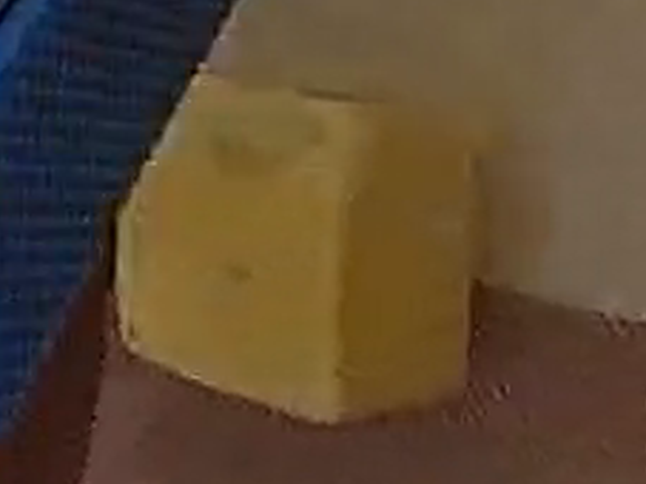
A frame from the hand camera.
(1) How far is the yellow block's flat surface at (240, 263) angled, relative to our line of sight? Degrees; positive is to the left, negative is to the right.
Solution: 42
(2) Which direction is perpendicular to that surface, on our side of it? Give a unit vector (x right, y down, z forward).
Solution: (-0.63, 0.06, -0.77)
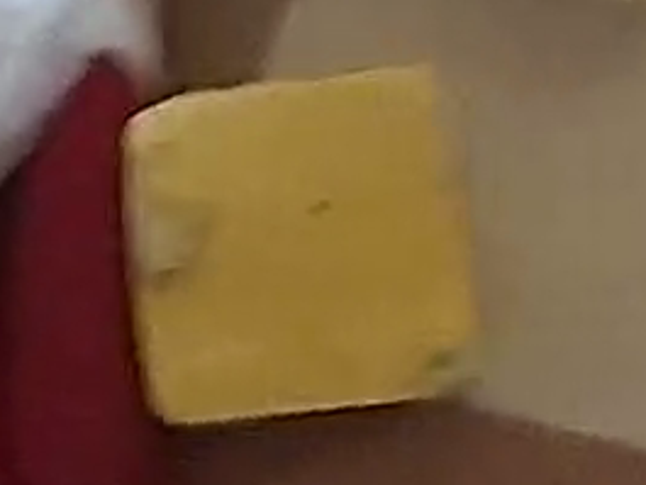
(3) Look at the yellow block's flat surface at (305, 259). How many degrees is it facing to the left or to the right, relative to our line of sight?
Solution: 3 deg left
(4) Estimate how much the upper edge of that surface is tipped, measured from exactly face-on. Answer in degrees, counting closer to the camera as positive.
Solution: -3
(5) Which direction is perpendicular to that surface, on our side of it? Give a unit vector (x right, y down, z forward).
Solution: (-0.04, -0.06, -1.00)
